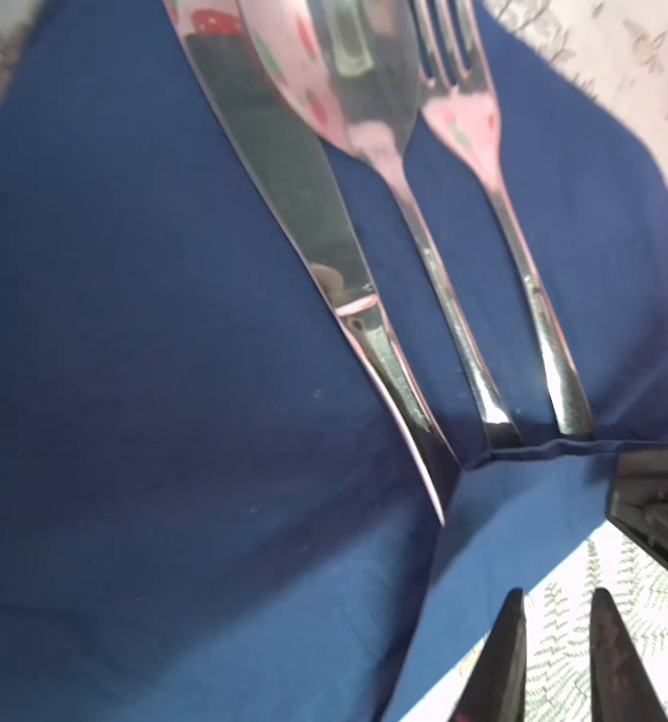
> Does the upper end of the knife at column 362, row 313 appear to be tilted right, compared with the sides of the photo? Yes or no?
no
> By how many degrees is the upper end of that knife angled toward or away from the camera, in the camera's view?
toward by 6°
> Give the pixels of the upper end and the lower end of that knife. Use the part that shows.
column 216, row 29 and column 462, row 511
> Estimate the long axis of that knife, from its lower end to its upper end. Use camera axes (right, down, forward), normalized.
(-0.45, -0.88, -0.14)
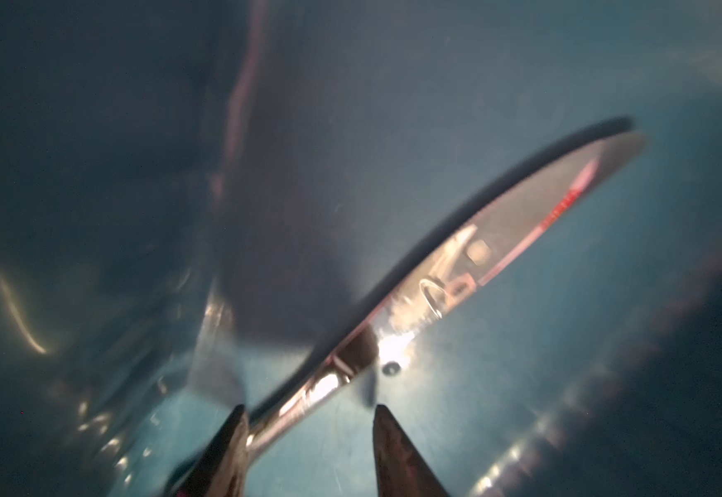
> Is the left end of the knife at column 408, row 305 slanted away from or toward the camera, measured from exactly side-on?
away
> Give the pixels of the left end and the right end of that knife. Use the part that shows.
column 241, row 450 and column 626, row 117
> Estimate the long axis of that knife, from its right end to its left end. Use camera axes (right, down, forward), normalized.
(-0.72, 0.68, 0.13)
